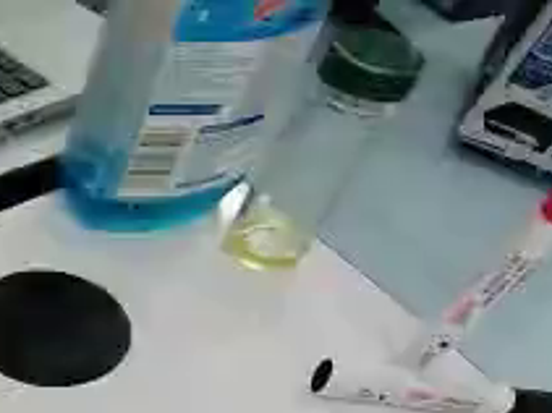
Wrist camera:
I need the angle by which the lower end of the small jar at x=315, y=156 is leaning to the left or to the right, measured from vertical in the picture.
left by 29 degrees

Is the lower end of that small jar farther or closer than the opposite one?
farther

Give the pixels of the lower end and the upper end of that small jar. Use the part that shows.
x=251, y=266 and x=385, y=29

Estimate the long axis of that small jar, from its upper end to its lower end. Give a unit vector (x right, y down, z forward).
(-0.34, 0.77, 0.54)

